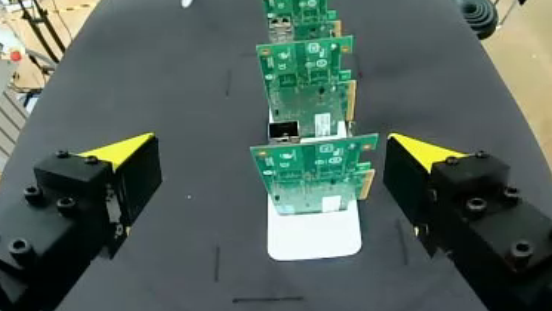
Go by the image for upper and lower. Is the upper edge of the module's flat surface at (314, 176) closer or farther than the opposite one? Closer
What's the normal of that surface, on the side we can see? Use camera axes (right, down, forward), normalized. (0.00, 0.87, -0.49)
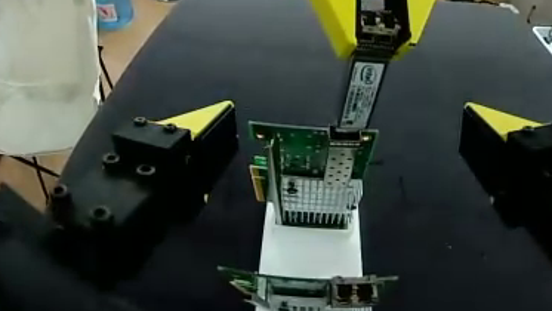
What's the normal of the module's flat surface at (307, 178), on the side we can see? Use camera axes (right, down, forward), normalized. (-0.16, 0.79, -0.59)
